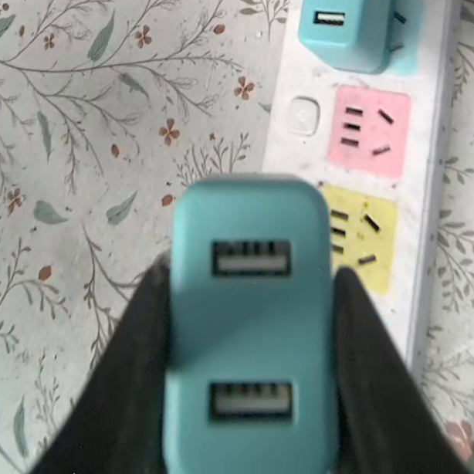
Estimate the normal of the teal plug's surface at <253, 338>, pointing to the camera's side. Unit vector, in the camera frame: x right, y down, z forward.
[-0.09, 0.08, -0.99]
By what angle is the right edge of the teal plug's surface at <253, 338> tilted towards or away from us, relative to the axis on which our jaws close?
4 degrees towards
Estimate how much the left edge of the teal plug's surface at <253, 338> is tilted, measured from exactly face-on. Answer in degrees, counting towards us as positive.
-4
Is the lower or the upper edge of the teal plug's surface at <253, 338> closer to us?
upper
